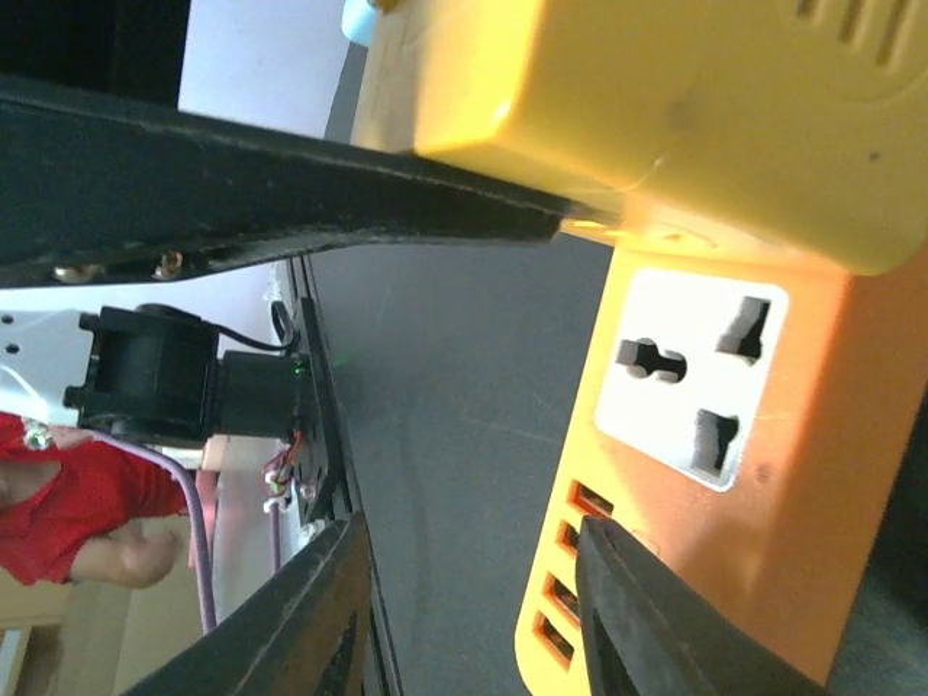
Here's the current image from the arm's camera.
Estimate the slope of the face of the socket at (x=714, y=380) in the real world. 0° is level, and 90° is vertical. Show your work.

Normal (right, down, forward): [-0.88, -0.14, -0.46]
Up: [-0.88, -0.13, -0.47]
Result: 0°

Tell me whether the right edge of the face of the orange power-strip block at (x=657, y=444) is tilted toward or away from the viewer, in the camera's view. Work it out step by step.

Normal (right, down, forward): [-0.88, -0.13, -0.46]
Result: toward the viewer

